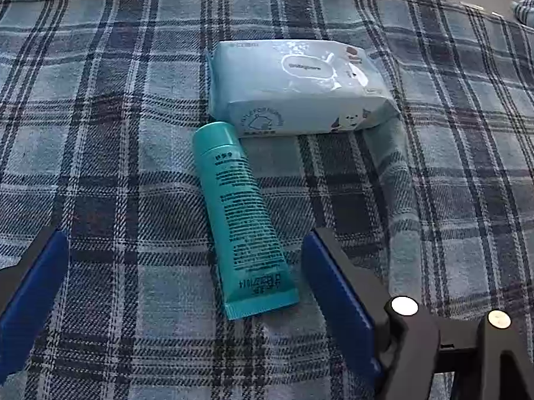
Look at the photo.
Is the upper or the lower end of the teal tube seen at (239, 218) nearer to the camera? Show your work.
Ends: upper (212, 122); lower (264, 312)
Axis, lower to upper (right, down, forward): (-0.29, -0.91, 0.29)
Result: Lower

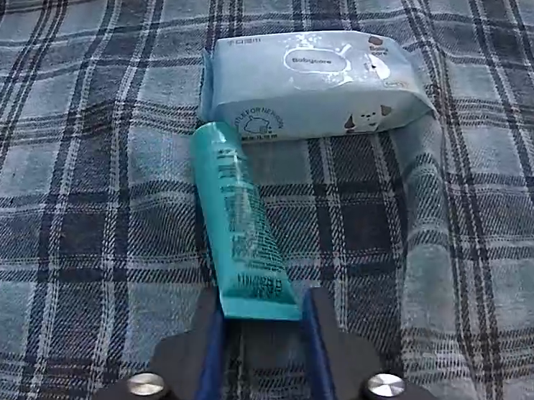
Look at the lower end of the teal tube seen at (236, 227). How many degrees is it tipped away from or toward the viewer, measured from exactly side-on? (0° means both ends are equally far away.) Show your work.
Ends: lower (268, 329); upper (206, 123)
Axis, upper to lower (right, down, forward): (0.29, 0.86, -0.42)
Result: Toward by 24 degrees

